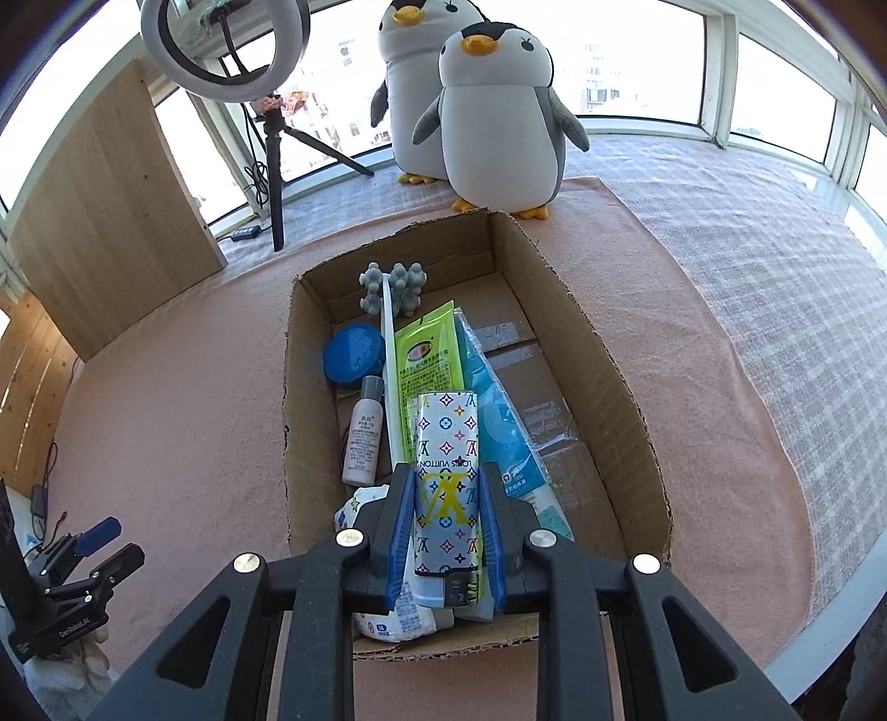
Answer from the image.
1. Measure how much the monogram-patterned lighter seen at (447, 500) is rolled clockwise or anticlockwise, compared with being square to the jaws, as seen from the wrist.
Clockwise by 2 deg
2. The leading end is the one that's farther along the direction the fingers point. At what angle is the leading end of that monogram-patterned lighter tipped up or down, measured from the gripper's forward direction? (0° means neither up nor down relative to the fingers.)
Up by 59 deg
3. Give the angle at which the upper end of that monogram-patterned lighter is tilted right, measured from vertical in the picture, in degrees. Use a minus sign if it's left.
2
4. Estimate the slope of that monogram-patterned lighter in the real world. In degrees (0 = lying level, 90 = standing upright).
13 deg
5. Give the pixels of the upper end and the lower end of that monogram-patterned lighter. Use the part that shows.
(450, 391) and (444, 607)
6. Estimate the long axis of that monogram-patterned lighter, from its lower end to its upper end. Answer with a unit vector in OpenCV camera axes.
x=0.03, y=-0.94, z=0.35
